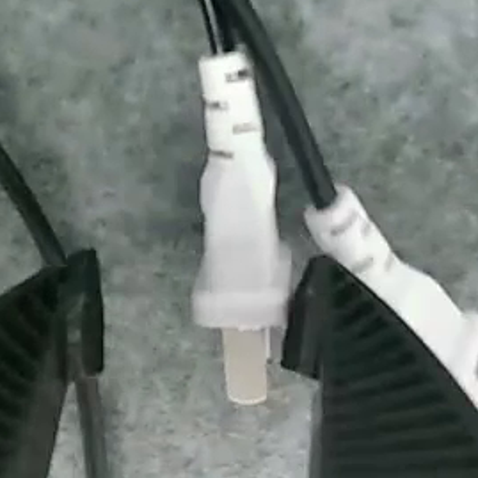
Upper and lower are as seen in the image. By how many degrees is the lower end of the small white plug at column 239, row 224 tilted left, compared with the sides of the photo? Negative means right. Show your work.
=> Ends: lower column 247, row 404; upper column 231, row 52
Result: -3
